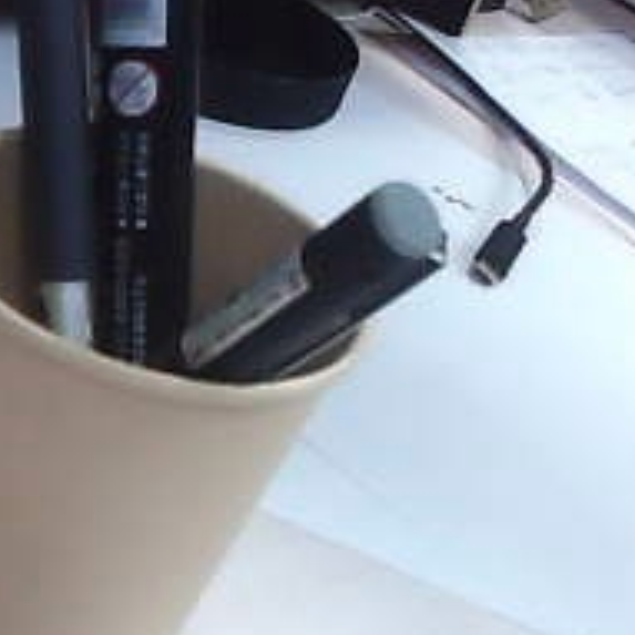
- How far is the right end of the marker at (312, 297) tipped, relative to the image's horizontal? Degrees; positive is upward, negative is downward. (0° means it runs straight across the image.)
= 35
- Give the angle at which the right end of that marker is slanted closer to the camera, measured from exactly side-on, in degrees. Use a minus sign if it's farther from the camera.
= 30
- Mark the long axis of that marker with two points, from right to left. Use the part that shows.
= (437, 211) and (192, 380)
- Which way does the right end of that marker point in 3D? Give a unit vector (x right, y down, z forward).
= x=0.71, y=-0.48, z=-0.51
